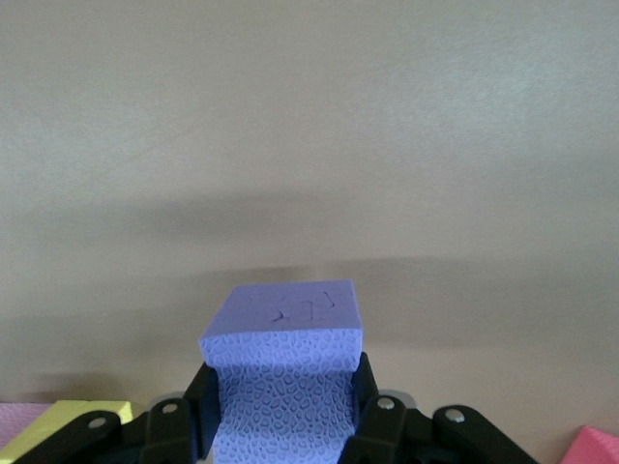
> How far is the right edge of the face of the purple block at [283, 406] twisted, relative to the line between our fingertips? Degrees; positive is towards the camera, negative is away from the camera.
4
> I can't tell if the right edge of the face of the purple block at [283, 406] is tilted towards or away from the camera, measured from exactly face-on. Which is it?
towards
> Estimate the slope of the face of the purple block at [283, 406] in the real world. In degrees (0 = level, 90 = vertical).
15°
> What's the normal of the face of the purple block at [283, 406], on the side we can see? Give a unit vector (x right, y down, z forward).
[-0.07, -0.08, -0.99]
